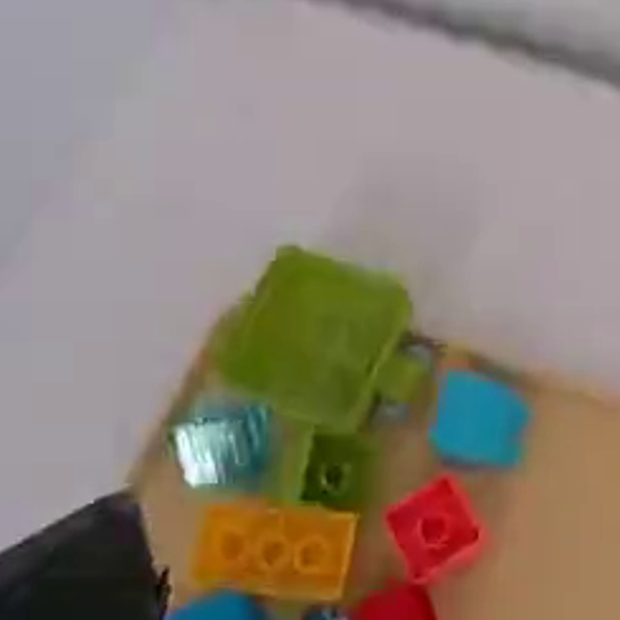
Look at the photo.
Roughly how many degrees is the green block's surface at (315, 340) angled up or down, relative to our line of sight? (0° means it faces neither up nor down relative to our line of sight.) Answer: up by 13 degrees
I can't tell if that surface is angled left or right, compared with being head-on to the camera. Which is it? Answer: left
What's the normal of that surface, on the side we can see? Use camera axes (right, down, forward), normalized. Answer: x=-0.33, y=-0.25, z=-0.91
